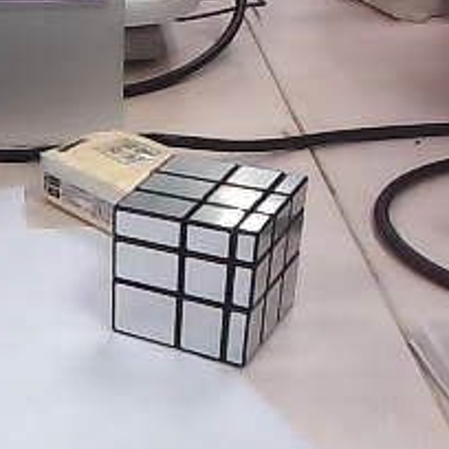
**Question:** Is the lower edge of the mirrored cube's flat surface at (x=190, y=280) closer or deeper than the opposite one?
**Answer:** Deeper.

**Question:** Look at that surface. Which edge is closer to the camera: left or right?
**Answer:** The right edge.

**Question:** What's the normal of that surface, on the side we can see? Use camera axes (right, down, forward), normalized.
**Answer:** x=-0.38, y=0.40, z=-0.83

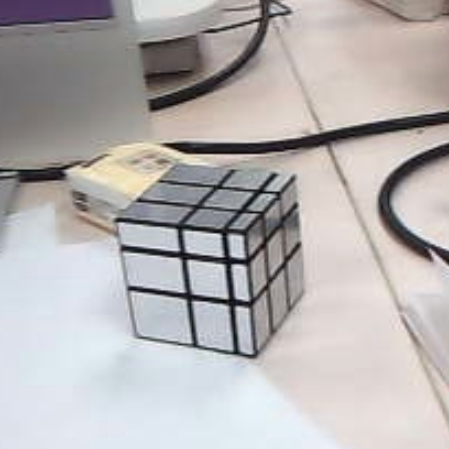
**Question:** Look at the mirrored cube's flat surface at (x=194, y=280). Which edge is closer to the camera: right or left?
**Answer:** The right edge.

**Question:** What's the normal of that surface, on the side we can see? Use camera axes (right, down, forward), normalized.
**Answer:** x=-0.42, y=0.44, z=-0.79

